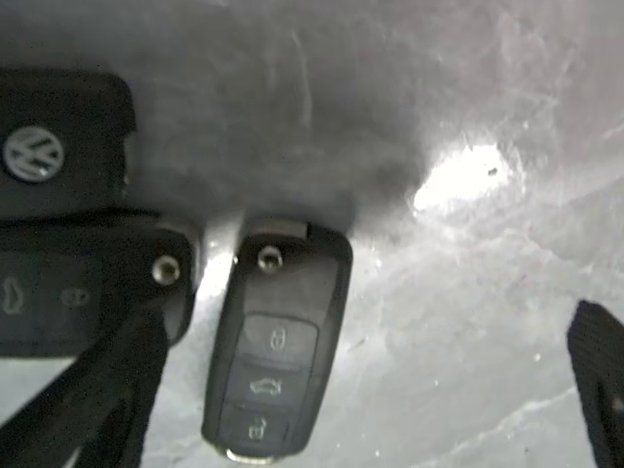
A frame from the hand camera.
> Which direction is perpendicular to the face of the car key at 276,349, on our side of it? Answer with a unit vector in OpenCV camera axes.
x=-0.01, y=0.39, z=-0.92
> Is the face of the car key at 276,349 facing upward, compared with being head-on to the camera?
nope
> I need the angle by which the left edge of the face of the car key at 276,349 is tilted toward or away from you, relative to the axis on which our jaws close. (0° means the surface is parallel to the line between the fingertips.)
toward me by 7°
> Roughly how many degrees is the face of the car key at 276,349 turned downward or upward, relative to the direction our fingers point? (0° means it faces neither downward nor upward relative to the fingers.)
upward by 22°
